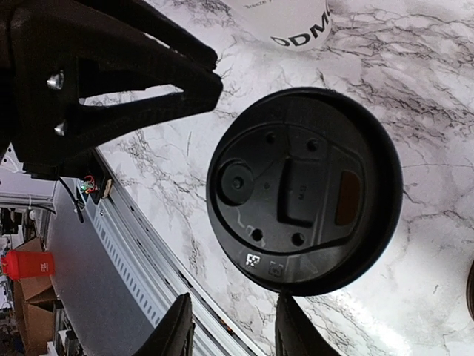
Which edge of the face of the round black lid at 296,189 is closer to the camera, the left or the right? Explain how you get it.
Normal (right, down, forward): [-0.54, -0.11, -0.83]
Result: right
